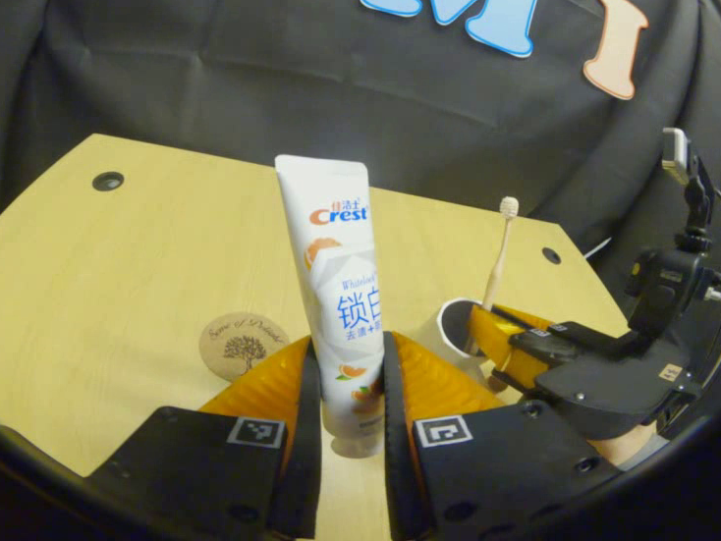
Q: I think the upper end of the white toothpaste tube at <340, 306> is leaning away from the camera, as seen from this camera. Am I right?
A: No.
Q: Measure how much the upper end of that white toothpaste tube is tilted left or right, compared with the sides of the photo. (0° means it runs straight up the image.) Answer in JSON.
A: {"direction": "left", "degrees": 7}
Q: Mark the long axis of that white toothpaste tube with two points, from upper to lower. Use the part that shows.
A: <324, 151> and <360, 457>
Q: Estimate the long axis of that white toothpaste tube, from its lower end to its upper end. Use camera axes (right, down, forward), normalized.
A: (-0.08, -0.96, -0.27)
